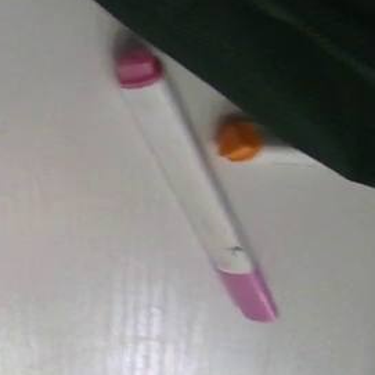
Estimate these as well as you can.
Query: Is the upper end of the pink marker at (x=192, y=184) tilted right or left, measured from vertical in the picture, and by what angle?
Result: 27 degrees left
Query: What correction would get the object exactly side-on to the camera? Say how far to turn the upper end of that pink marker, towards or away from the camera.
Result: turn it 42 degrees away from the camera
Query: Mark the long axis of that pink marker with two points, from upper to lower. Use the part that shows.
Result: (x=124, y=54) and (x=264, y=322)
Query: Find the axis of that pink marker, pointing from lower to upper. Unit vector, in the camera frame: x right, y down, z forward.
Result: (-0.34, -0.69, -0.63)
